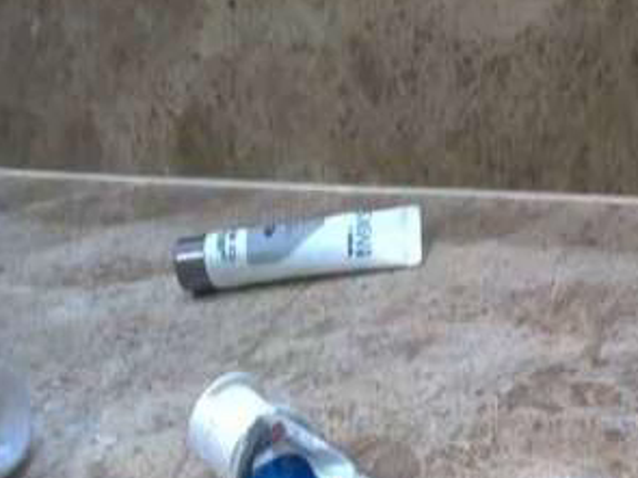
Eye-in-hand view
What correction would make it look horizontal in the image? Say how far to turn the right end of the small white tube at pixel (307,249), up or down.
Turn it 7° down
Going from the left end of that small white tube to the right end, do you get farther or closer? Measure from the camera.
Closer
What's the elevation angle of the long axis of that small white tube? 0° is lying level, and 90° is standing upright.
26°
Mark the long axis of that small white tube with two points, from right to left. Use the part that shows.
(423,235) and (174,265)
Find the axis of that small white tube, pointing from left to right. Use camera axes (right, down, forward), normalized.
x=0.98, y=-0.12, z=-0.18
